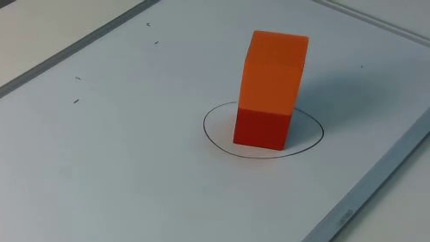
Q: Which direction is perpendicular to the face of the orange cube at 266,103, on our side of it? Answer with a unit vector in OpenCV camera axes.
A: x=-0.18, y=0.67, z=-0.72
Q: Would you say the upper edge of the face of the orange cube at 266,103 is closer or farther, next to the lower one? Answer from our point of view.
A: Closer
